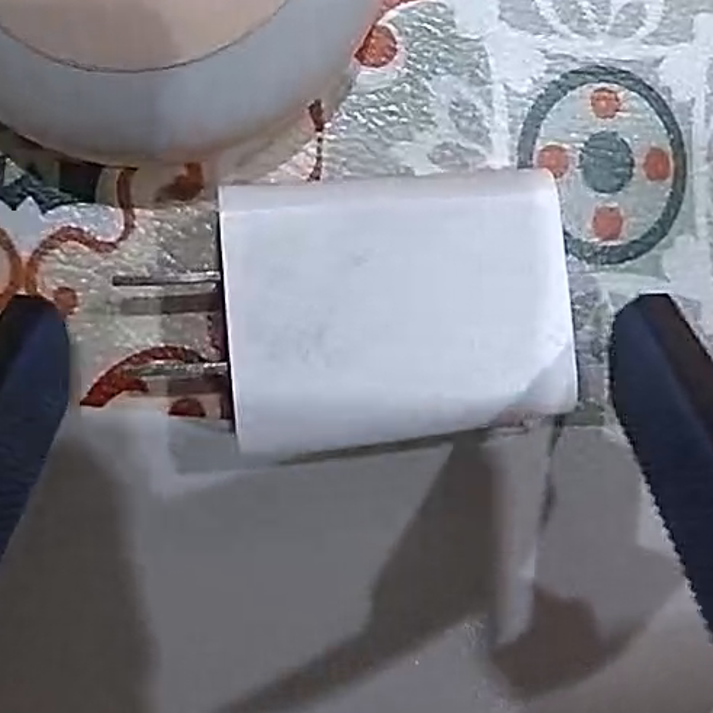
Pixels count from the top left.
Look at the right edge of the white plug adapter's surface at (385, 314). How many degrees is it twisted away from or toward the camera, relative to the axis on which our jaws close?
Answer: 6 deg away
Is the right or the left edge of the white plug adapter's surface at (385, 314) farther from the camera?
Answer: right
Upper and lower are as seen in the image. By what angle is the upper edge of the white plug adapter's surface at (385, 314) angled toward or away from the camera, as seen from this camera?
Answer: 2 deg toward
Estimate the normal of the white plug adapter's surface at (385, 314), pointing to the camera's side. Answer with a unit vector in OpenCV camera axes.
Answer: (0.14, 0.09, -0.99)
